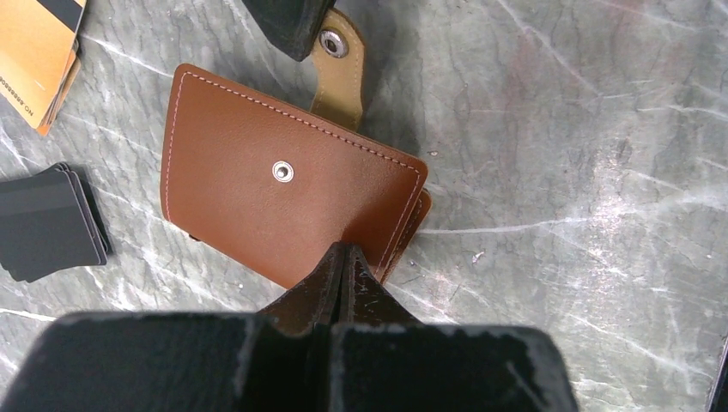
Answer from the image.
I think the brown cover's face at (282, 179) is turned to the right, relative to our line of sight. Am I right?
no
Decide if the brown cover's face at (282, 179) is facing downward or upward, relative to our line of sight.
down
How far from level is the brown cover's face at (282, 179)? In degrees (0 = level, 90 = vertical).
5°
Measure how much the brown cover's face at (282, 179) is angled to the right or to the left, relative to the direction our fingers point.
left by 15°
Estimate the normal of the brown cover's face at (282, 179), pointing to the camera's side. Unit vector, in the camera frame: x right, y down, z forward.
[-0.24, 0.35, -0.91]
